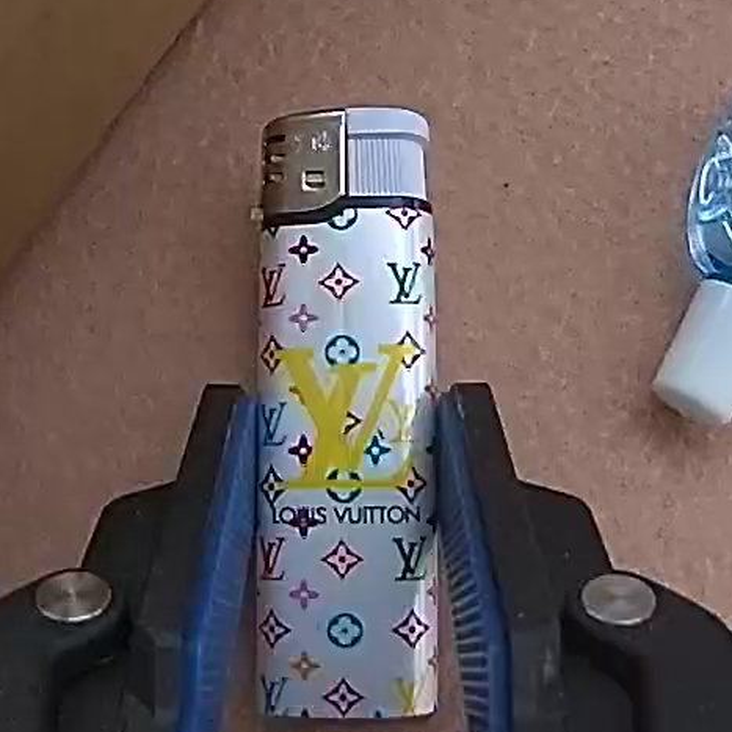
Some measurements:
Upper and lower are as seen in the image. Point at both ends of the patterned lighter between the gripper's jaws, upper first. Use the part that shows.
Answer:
340,109 and 351,718
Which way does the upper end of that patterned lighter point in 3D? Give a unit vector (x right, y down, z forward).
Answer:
[-0.02, -1.00, 0.02]
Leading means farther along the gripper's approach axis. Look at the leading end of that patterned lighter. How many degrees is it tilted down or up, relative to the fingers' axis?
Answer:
62 deg up
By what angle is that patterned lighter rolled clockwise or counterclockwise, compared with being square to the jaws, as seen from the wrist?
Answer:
1 deg counterclockwise
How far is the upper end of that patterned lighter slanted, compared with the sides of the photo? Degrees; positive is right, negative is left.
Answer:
-1
